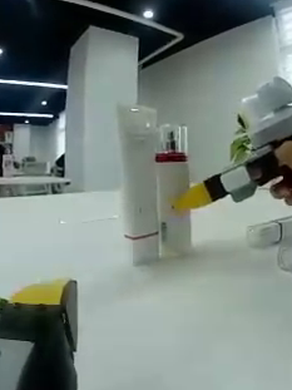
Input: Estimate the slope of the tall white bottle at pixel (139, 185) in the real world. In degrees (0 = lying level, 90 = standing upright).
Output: 89°
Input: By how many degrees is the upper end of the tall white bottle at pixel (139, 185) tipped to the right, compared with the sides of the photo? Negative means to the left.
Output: -3
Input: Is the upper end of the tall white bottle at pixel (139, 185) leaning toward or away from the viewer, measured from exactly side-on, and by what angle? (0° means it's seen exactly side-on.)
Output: toward by 5°
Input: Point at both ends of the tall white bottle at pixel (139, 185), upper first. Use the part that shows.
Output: (137, 105) and (144, 264)
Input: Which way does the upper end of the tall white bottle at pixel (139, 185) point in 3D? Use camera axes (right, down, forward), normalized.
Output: x=-0.04, y=-0.99, z=-0.12
